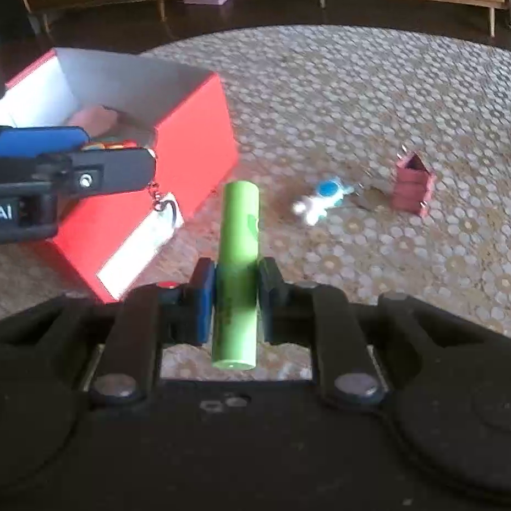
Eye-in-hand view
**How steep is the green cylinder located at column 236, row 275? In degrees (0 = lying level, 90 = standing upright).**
5 degrees

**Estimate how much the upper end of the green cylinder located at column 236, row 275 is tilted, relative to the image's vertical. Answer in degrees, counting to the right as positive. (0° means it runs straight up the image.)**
4

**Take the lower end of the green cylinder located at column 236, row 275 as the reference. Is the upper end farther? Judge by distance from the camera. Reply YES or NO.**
YES

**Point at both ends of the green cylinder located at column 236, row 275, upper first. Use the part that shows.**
column 244, row 180 and column 229, row 368

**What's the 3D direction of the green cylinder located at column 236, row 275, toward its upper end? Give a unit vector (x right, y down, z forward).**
[0.05, -0.89, 0.46]

